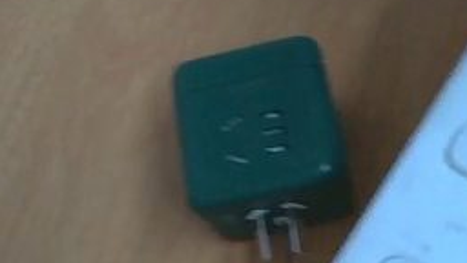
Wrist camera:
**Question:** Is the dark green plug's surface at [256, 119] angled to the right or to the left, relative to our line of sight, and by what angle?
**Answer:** 14° left

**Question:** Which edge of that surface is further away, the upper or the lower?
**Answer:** Upper

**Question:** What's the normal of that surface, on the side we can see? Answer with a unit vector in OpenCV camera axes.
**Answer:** [-0.25, -0.36, -0.90]

